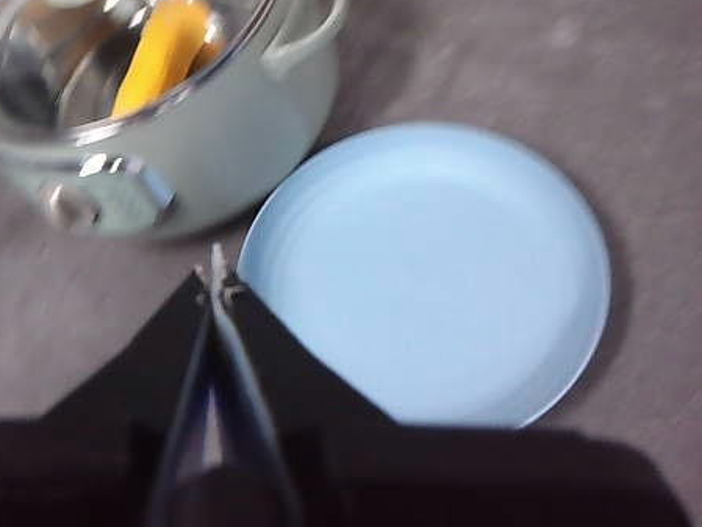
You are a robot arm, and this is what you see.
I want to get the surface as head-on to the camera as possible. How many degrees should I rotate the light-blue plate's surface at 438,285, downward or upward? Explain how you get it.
Normal (right, down, forward): [-0.21, -0.44, -0.87]
Result: turn it 25° down
